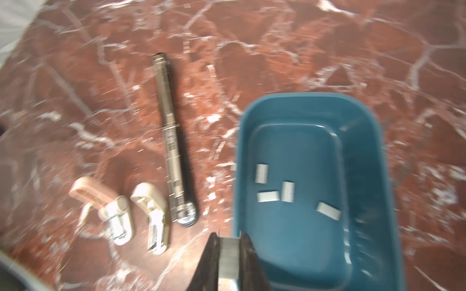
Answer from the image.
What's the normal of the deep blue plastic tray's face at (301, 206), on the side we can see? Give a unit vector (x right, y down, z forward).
[-0.09, -0.23, -0.97]
